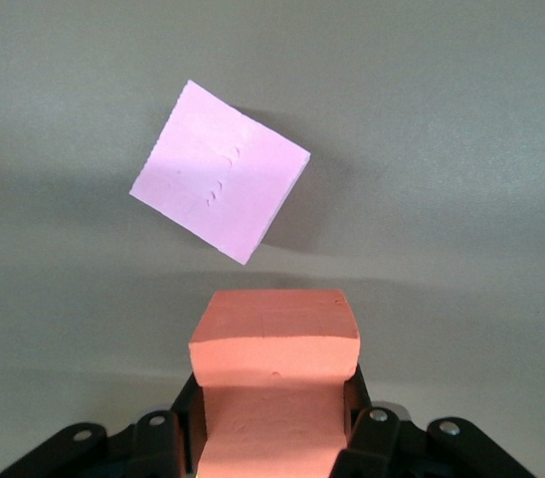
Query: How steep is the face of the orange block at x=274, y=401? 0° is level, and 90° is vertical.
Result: 3 degrees
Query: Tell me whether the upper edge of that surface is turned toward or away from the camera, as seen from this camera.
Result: toward
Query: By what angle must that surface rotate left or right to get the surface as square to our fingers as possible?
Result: turn it 2 degrees left
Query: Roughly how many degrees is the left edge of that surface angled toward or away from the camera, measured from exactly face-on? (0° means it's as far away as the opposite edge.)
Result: 1 degree away
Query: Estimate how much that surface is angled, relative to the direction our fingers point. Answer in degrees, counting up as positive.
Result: -1
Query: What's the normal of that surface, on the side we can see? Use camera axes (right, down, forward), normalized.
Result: x=-0.03, y=0.13, z=-0.99
